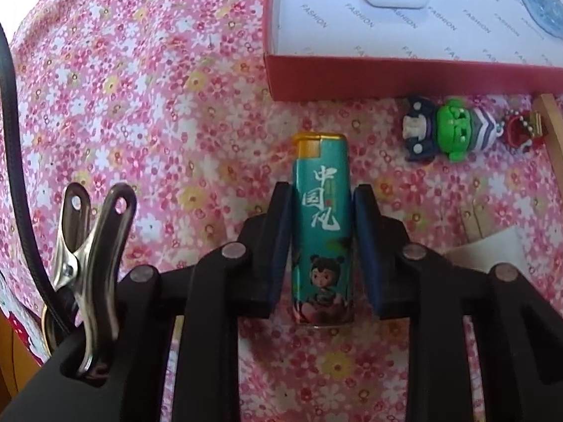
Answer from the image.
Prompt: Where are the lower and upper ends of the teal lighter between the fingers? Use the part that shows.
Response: [322, 326] and [321, 132]

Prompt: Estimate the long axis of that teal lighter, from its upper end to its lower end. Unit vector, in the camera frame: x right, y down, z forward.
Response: (-0.03, 0.99, -0.13)

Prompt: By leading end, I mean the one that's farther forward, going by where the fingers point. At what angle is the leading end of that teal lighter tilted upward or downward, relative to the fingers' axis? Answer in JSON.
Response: {"direction": "up", "degrees": 49}

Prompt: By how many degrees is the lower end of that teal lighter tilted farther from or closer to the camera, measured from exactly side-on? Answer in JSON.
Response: {"direction": "closer", "degrees": 4}

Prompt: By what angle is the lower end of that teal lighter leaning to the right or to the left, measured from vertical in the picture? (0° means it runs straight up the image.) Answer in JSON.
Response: {"direction": "right", "degrees": 1}

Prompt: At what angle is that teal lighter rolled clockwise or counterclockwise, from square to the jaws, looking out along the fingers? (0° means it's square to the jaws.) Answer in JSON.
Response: {"direction": "CCW", "degrees": 1}

